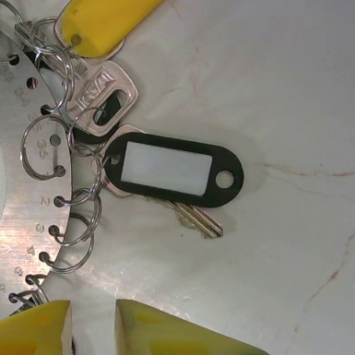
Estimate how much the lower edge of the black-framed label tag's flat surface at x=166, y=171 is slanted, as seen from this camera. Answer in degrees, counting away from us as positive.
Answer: 7
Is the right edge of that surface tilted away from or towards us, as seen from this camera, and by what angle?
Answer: 3 deg towards
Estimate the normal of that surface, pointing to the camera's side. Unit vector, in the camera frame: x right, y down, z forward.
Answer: x=-0.02, y=0.13, z=-0.99
